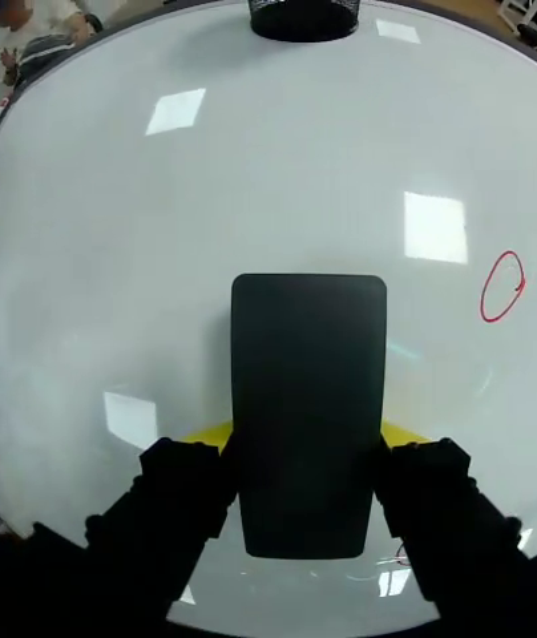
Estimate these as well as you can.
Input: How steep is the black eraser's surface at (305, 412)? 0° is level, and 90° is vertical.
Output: 0°
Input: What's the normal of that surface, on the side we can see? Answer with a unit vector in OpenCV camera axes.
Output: (-0.13, -0.02, -0.99)
